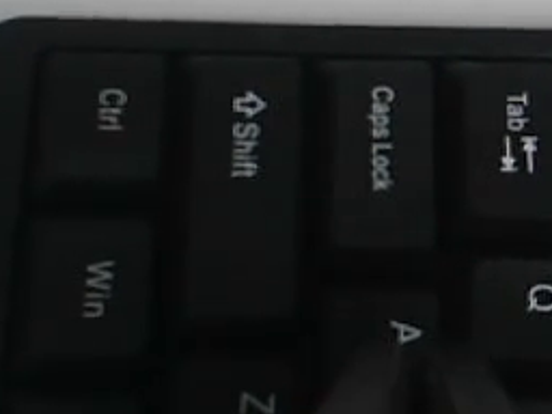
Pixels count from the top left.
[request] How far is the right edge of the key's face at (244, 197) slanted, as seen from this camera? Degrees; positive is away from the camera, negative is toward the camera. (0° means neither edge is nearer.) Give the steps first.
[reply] Normal (right, down, forward): (-0.02, -0.30, -0.95)
Result: -3
